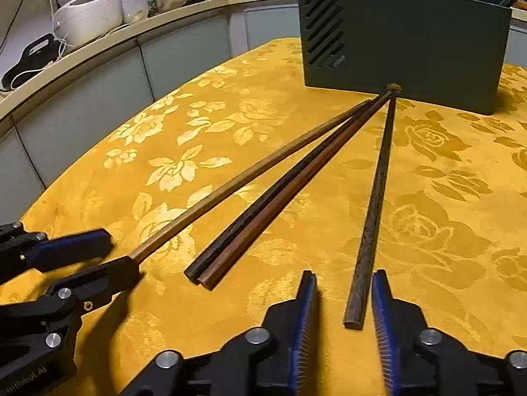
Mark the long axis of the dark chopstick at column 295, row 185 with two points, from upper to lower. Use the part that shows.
column 394, row 90 and column 203, row 286
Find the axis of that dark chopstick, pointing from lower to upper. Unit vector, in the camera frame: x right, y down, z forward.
x=0.61, y=-0.59, z=0.53
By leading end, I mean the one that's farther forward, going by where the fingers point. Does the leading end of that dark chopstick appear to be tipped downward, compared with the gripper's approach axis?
No.
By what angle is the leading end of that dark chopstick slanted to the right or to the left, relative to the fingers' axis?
30 degrees to the right.
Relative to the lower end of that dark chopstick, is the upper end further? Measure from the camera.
Yes.
